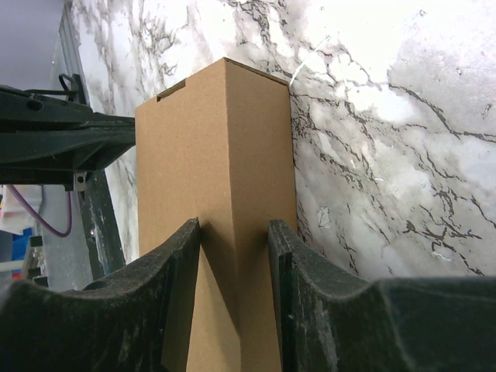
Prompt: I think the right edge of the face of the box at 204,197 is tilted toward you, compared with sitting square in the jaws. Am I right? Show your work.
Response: Normal (right, down, forward): [-0.70, -0.01, -0.72]
Line between the fingertips: [1.00, -0.01, 0.01]
Result: yes

